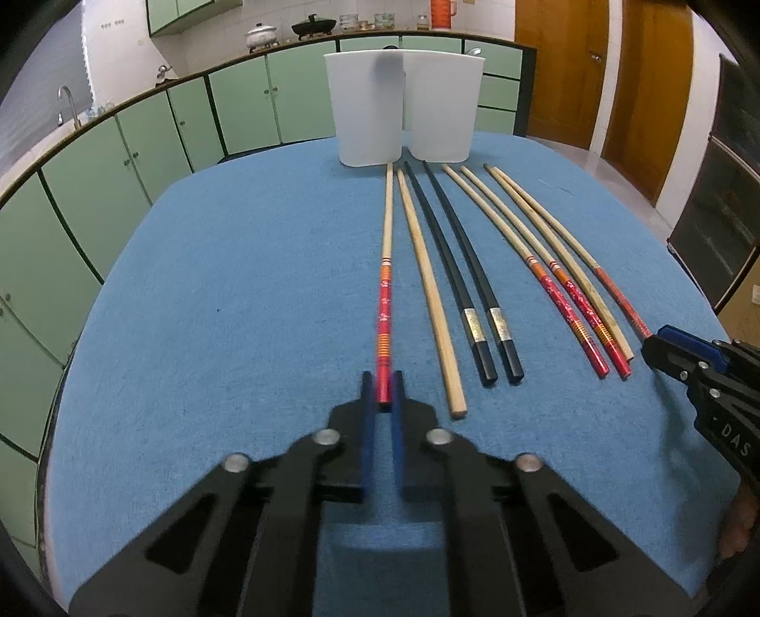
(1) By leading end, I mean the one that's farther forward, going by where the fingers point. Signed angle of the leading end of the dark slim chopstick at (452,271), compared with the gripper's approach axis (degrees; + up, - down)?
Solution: 35
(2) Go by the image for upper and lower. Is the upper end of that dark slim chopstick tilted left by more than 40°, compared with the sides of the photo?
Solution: No.
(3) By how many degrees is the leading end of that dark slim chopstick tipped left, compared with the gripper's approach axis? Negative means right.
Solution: 6
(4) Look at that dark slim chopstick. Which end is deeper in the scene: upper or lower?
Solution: The upper end.
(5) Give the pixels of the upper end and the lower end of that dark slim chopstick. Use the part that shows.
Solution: (405,161) and (491,384)
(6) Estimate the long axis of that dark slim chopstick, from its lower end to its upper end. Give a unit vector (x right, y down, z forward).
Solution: (-0.09, -0.76, 0.65)
